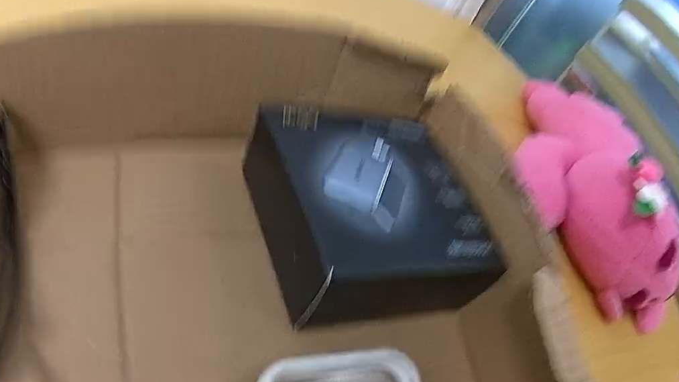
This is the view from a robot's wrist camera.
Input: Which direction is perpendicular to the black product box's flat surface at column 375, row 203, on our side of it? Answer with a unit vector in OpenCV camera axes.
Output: (0.38, -0.66, -0.65)
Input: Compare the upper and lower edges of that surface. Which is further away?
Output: the upper edge
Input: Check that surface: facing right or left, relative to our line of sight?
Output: right
